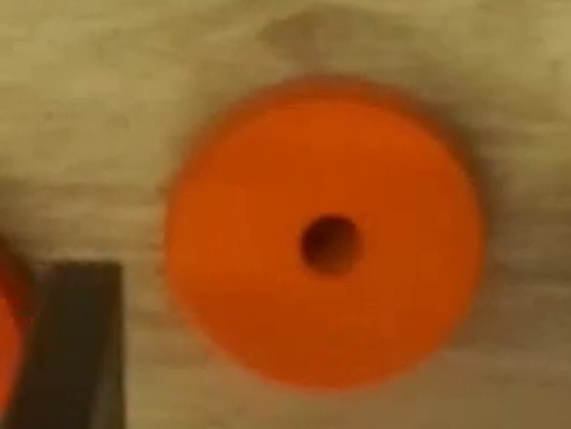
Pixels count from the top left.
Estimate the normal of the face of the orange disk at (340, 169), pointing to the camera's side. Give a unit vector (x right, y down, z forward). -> (0.04, 0.33, -0.94)
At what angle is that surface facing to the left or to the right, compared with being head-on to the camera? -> 4° to the right.
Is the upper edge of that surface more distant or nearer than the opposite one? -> Nearer.
